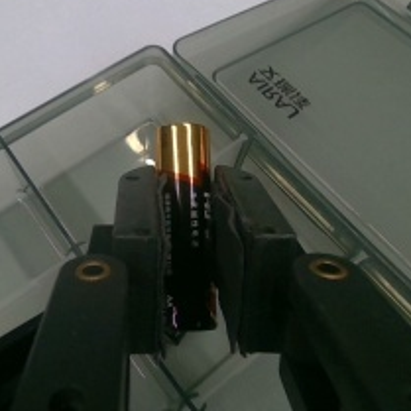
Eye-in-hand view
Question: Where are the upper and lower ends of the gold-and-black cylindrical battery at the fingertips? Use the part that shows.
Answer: x=184, y=125 and x=191, y=331

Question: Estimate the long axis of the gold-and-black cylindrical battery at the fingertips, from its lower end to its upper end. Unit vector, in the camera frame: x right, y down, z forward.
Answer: [-0.04, -0.99, 0.13]

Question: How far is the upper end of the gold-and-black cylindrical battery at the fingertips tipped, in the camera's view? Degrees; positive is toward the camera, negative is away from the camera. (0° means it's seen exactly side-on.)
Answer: -5

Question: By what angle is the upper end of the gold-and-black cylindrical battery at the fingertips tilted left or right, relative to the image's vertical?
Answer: 2° left.

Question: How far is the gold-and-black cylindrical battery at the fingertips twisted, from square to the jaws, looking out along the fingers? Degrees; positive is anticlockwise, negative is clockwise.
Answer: 1

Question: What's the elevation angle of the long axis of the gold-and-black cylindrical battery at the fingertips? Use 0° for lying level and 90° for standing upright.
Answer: 16°.

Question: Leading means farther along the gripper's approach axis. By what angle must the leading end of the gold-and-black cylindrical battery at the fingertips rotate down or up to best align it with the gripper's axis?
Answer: Turn it 60° down.

